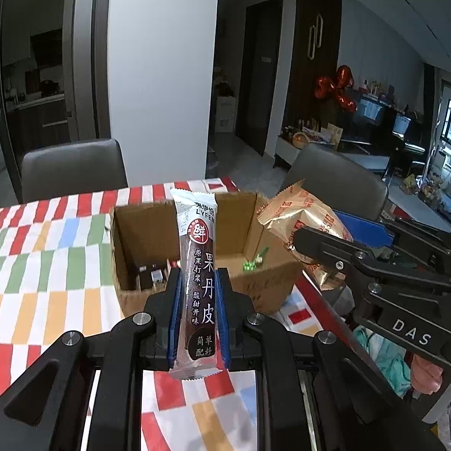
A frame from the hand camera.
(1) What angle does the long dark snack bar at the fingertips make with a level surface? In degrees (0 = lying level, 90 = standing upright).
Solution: 29°.
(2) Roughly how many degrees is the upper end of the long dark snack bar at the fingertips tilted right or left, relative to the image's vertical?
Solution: 1° left.
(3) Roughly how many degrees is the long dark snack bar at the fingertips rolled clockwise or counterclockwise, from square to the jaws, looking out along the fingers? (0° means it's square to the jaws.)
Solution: 1° counterclockwise.
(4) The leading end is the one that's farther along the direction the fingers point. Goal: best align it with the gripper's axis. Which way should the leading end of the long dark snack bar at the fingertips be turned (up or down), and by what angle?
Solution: Turn it 52° down.
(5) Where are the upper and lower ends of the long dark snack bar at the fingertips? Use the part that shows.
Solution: [196, 188] and [198, 379]
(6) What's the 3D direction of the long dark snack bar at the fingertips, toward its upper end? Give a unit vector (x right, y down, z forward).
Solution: x=-0.06, y=-0.94, z=0.34
